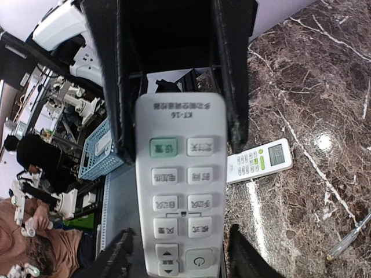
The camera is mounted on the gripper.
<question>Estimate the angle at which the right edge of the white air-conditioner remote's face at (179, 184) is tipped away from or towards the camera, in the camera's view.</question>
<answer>away by 1°</answer>
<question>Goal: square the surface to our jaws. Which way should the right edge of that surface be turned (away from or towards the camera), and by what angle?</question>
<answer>turn it towards the camera by 1°</answer>
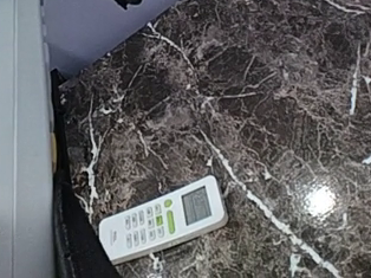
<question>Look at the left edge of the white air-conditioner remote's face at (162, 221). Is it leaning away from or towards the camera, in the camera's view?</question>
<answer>away</answer>
